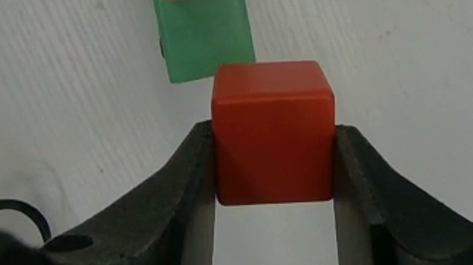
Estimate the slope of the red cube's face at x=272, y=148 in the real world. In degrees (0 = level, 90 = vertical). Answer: 12 degrees.
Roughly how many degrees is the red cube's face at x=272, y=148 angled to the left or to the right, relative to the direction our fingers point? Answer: Right by 4 degrees.
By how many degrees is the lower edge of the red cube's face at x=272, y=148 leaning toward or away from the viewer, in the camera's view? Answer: Away by 28 degrees.
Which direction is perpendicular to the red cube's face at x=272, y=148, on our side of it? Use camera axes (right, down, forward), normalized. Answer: [-0.02, 0.44, -0.90]
